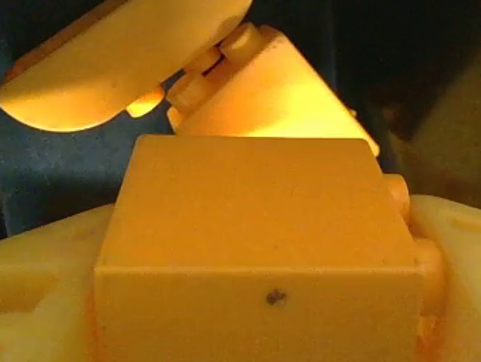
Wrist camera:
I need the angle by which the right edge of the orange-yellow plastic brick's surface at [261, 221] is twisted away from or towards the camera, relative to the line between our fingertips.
4 deg away
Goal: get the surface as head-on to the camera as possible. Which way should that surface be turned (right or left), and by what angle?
Turn it 5 deg left
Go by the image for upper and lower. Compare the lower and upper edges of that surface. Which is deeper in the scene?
Upper
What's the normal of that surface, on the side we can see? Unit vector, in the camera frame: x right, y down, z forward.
x=0.03, y=-0.84, z=-0.54
